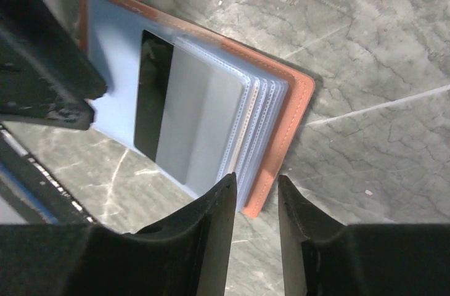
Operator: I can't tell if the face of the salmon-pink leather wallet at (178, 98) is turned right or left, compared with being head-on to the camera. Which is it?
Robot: Left.
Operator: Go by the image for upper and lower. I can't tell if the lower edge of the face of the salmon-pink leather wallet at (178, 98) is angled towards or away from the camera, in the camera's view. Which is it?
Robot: Away from the camera.
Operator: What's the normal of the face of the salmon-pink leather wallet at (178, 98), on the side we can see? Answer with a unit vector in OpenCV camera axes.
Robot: [-0.58, 0.33, -0.74]
